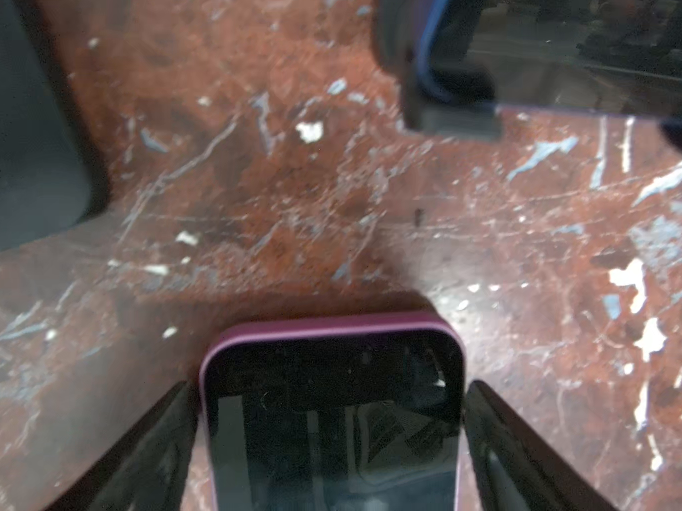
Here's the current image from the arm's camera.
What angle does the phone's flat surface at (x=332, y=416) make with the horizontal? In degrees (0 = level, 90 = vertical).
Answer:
4 degrees
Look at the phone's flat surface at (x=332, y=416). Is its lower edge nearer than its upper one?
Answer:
nope
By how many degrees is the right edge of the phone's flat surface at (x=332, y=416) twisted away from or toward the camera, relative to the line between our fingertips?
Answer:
away from the camera by 4 degrees
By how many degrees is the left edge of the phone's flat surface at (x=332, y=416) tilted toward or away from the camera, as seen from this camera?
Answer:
toward the camera by 6 degrees
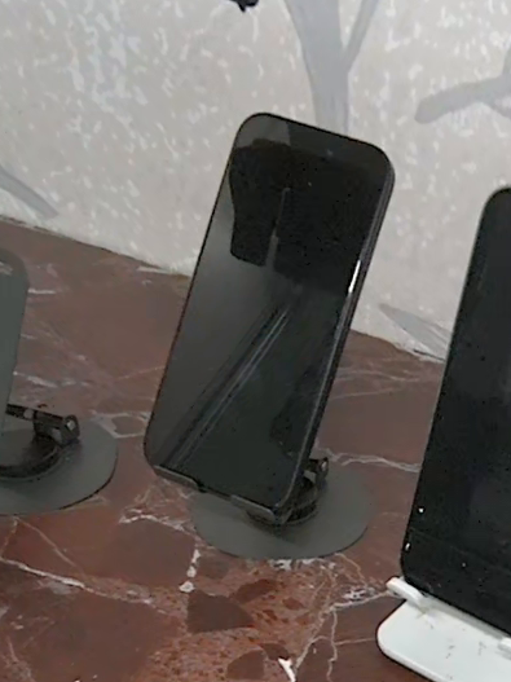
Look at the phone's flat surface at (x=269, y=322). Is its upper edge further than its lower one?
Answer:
yep
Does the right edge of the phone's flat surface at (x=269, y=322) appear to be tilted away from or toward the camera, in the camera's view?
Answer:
toward the camera
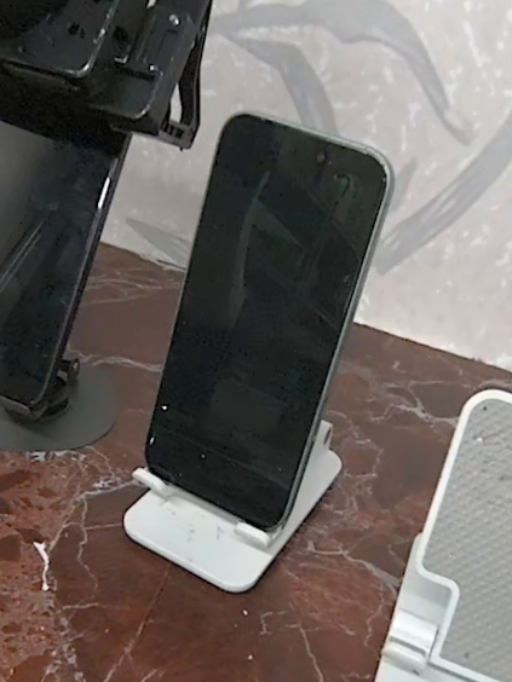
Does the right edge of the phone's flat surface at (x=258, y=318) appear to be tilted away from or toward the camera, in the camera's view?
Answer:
toward the camera
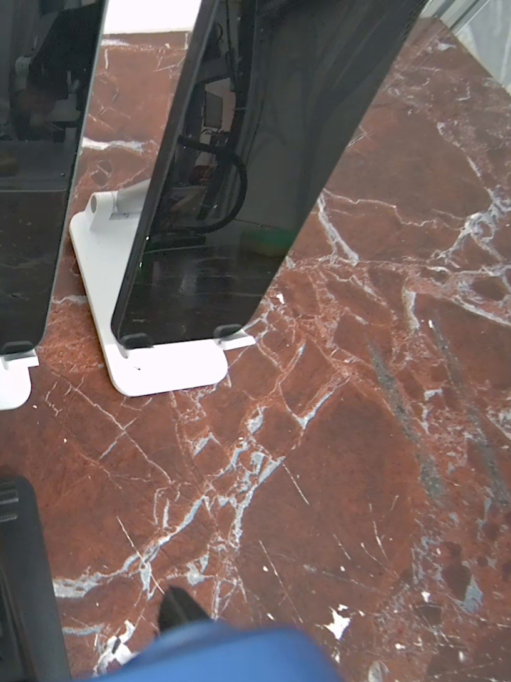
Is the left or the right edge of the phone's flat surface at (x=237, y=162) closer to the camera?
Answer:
the left edge
